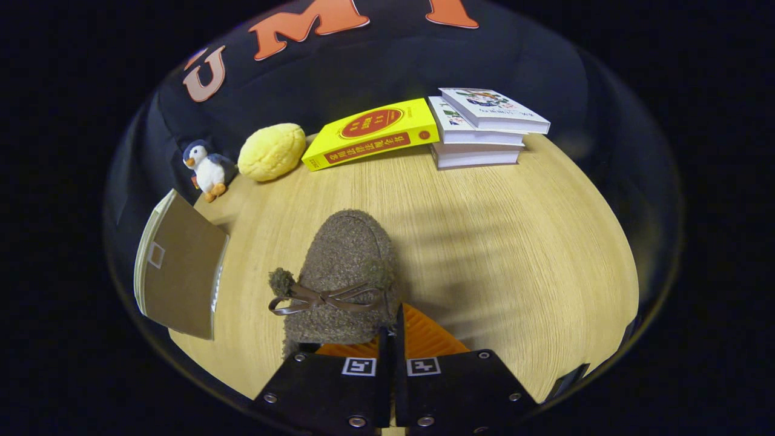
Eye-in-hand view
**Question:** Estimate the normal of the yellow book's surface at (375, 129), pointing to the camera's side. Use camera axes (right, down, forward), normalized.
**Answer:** (-0.33, -0.52, -0.78)

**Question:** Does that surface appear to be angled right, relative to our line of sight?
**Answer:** No.

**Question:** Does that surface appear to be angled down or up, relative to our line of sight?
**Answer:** Up.

